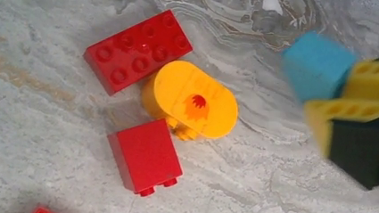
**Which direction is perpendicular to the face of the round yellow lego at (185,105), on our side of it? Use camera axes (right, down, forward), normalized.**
x=0.36, y=-0.11, z=-0.93

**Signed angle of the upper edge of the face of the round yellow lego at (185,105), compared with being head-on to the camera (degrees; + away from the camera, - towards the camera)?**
7

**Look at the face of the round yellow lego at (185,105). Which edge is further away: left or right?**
right

